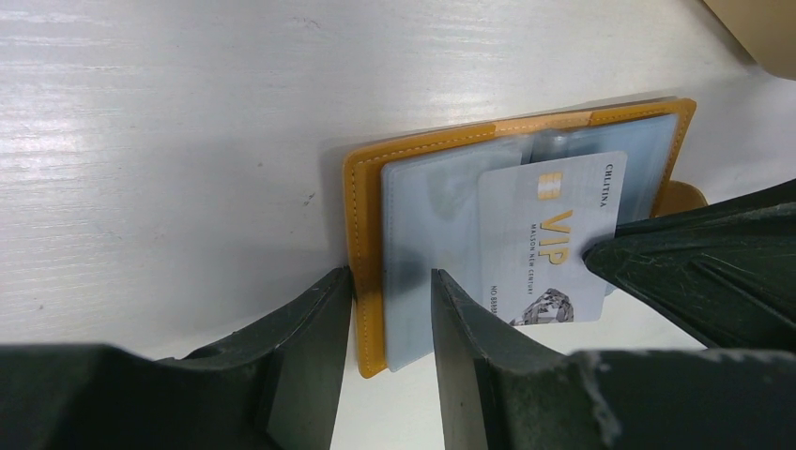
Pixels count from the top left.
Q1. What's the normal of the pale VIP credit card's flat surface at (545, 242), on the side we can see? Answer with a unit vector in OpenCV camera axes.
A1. [0.12, 0.46, -0.88]

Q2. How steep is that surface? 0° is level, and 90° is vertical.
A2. 17°

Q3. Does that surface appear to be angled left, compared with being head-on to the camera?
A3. no

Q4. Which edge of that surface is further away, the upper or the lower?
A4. lower

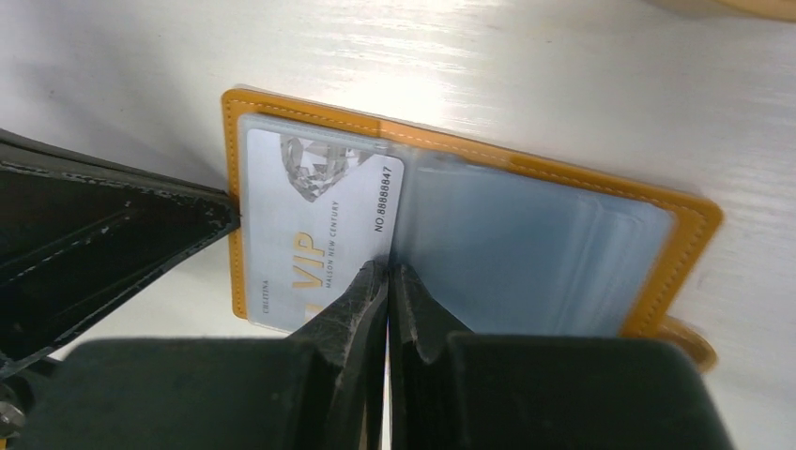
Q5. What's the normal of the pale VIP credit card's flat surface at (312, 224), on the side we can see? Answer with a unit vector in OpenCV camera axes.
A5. [-0.28, 0.43, -0.86]

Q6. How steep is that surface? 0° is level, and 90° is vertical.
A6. 1°

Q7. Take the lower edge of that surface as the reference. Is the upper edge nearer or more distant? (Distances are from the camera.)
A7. nearer

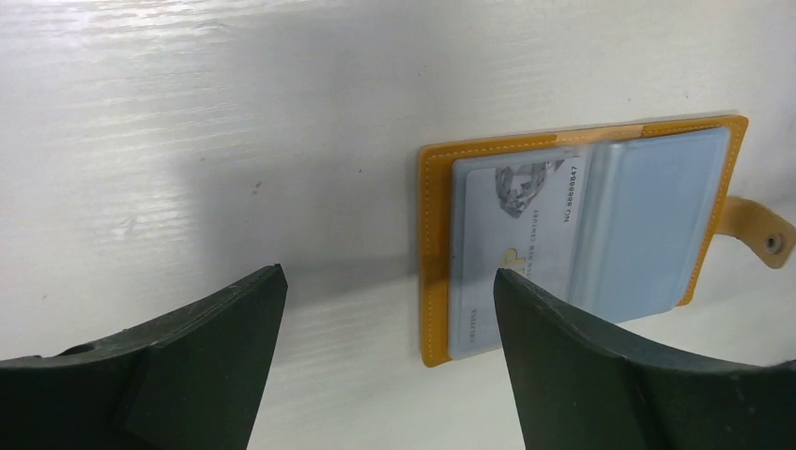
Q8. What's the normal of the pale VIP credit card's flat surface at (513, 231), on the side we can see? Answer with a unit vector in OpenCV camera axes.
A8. [0.28, 0.38, -0.88]

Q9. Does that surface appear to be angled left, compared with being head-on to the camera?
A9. no

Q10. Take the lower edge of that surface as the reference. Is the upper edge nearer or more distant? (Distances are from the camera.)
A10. nearer

